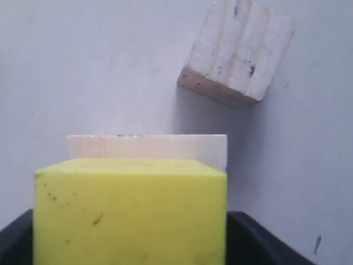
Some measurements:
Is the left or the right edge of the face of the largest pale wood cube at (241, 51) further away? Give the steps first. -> Normal (right, down, forward): (0.12, 0.02, -0.99)
Result: right
